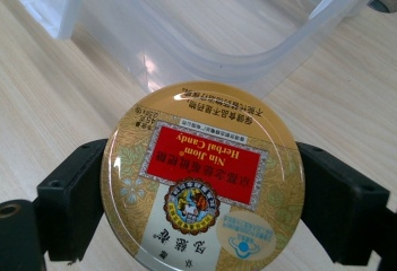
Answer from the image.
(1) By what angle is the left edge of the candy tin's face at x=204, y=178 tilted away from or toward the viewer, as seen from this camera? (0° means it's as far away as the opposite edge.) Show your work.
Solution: Normal (right, down, forward): [0.09, -0.20, -0.98]
Result: 6 degrees toward
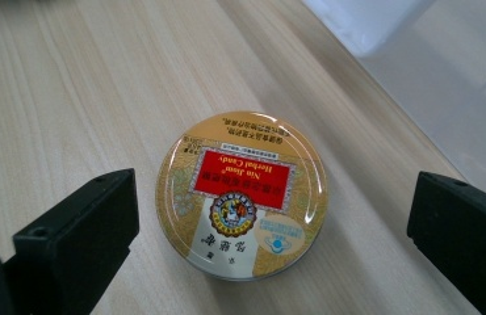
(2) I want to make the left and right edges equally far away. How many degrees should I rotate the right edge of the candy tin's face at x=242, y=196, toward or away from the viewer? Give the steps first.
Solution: Normal (right, down, forward): [-0.05, -0.38, -0.92]
Result: turn it 3 degrees away from the viewer
